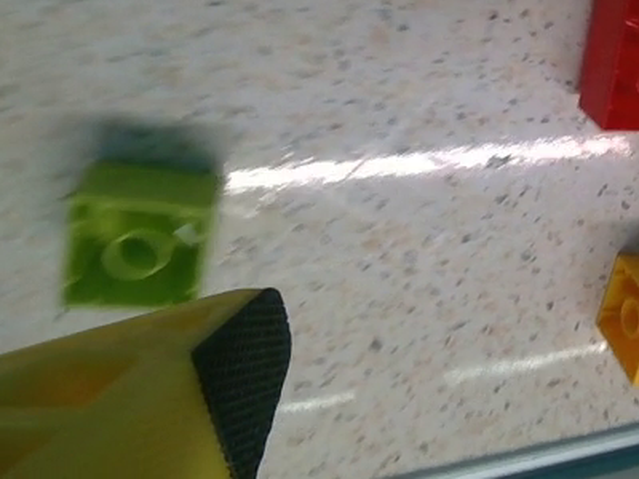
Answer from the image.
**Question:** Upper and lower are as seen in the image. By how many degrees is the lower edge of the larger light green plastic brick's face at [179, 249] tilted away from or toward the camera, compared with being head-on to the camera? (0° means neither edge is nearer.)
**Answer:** Away by 31 deg

